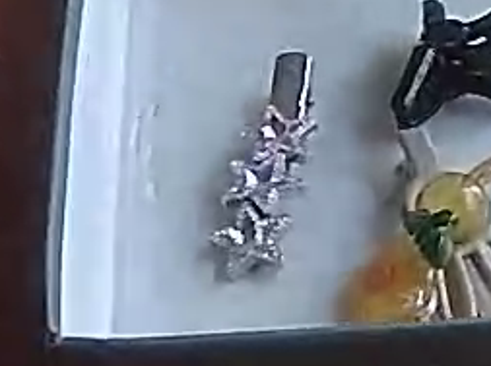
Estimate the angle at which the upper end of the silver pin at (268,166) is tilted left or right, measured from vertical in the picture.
18 degrees right.
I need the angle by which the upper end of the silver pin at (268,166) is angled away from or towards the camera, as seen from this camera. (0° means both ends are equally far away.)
42 degrees away from the camera.
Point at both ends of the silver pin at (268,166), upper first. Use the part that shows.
(304,53) and (231,278)
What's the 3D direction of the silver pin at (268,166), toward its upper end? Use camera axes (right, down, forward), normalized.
x=0.24, y=-0.72, z=0.65
